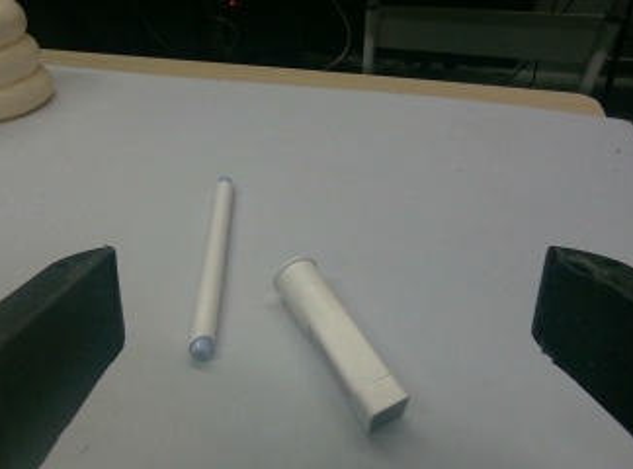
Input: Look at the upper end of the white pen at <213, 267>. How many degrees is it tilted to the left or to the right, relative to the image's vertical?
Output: 9 deg to the right
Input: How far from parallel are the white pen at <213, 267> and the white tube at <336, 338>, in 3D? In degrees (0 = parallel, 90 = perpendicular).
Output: 25 deg
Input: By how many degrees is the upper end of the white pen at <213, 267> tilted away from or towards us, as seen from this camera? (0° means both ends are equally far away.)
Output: 46 deg away from us
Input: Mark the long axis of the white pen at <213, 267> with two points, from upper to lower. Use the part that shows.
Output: <228, 177> and <199, 360>
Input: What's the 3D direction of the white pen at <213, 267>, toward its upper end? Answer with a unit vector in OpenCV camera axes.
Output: (-0.07, -0.67, 0.74)
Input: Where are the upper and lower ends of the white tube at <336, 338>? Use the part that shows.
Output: <286, 263> and <392, 421>
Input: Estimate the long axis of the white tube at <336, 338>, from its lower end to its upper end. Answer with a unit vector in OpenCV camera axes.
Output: (-0.48, -0.60, 0.65)
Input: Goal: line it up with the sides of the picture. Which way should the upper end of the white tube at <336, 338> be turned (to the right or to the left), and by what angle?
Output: turn it 34 deg to the right
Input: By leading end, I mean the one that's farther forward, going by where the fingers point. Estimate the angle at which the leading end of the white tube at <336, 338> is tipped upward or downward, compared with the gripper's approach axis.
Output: 24 deg upward
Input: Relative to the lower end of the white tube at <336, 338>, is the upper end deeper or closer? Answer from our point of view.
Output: deeper
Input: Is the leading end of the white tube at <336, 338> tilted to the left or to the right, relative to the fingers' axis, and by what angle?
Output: 27 deg to the left
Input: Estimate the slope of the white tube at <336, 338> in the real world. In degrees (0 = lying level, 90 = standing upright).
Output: 0 deg
